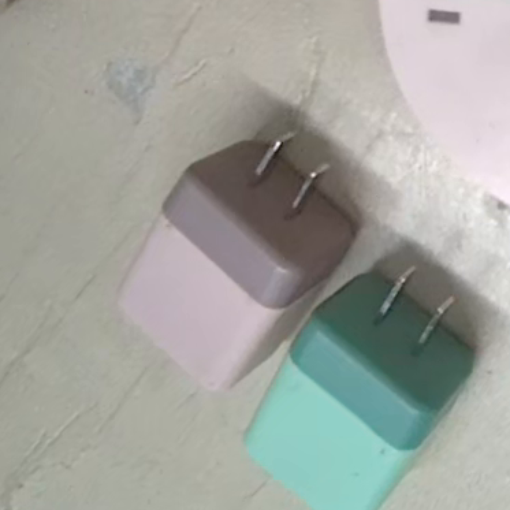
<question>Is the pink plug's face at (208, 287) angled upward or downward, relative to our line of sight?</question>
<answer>downward</answer>
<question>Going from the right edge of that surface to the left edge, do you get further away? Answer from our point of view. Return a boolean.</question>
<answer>true</answer>
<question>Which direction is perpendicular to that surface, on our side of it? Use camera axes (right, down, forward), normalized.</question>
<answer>[-0.61, 0.37, -0.70]</answer>
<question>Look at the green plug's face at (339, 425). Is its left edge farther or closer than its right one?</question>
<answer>farther</answer>
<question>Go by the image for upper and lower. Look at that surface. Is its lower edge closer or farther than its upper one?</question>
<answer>farther</answer>
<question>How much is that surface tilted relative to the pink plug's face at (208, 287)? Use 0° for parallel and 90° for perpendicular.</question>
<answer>1°</answer>
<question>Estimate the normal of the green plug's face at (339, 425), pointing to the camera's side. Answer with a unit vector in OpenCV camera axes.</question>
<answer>[-0.60, 0.36, -0.71]</answer>
